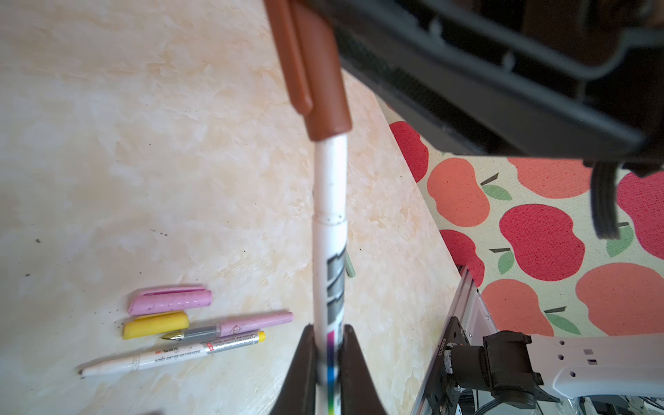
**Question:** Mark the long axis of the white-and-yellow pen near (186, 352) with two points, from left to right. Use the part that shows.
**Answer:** (77, 375) and (264, 335)

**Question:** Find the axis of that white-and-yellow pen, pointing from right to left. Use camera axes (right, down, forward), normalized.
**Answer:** x=-0.75, y=-0.14, z=-0.64

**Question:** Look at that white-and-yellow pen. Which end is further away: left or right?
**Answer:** Right

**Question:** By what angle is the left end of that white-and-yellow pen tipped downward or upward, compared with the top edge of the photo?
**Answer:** Down by 12 deg

